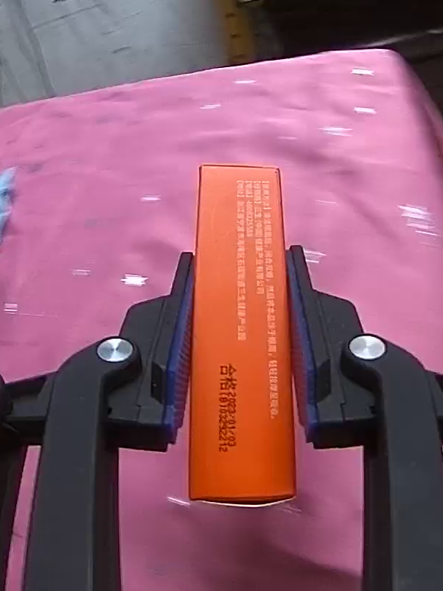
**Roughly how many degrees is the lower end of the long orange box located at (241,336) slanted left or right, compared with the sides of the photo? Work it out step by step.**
Ends: lower (242,506); upper (240,163)
Result: 0 degrees.

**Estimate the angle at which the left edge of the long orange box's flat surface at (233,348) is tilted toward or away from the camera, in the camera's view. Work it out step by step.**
Normal (right, down, forward): x=0.01, y=-0.38, z=-0.92
Result: 2 degrees toward the camera.

